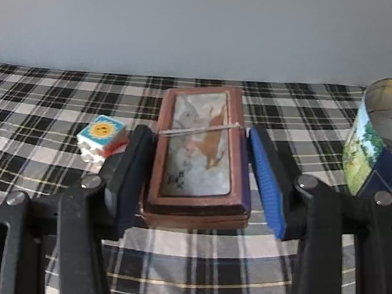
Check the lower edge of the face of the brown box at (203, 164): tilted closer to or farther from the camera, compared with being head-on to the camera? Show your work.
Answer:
Normal (right, down, forward): [-0.07, -0.52, -0.85]
Result: Closer
